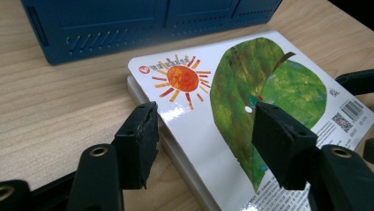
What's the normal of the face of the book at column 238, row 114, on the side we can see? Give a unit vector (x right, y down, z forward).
(0.24, -0.55, -0.80)

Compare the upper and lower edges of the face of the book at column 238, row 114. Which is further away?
the upper edge

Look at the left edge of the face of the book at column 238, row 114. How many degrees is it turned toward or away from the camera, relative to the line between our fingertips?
toward the camera by 14 degrees

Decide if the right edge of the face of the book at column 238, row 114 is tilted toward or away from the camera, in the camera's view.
away from the camera

